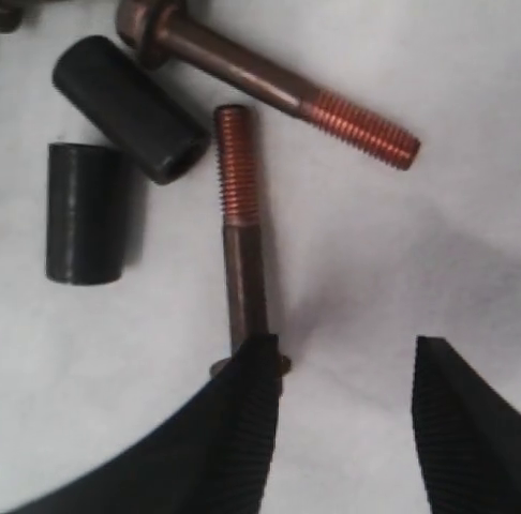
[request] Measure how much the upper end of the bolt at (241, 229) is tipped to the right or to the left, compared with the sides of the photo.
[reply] 3 degrees left
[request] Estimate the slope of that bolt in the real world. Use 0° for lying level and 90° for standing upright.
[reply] 4 degrees
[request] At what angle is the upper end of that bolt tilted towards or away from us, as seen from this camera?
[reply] 5 degrees towards
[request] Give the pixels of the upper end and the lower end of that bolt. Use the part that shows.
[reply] (234, 105) and (248, 351)
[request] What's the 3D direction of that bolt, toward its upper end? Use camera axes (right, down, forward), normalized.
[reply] x=-0.05, y=-0.99, z=-0.13
